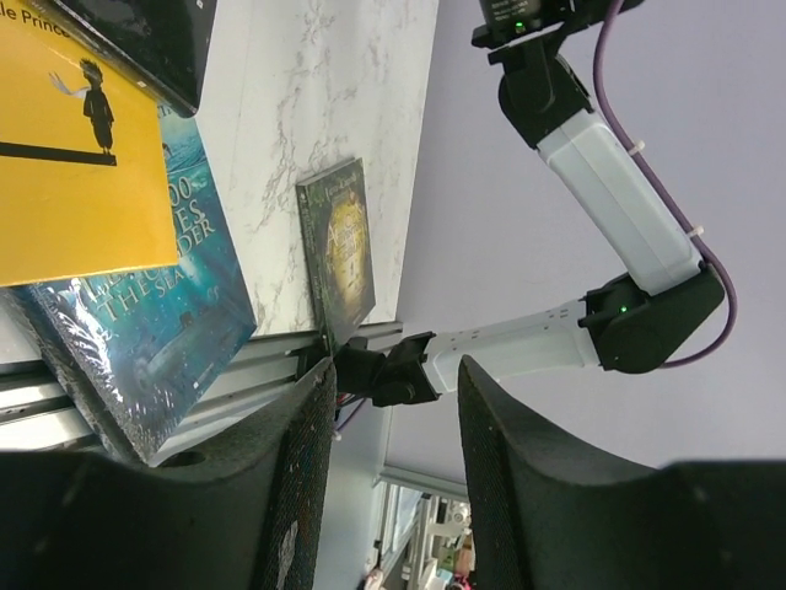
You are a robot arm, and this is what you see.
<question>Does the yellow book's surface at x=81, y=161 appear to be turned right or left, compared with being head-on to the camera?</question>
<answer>right</answer>
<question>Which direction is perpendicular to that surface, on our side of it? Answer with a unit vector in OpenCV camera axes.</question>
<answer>(0.92, -0.02, -0.39)</answer>
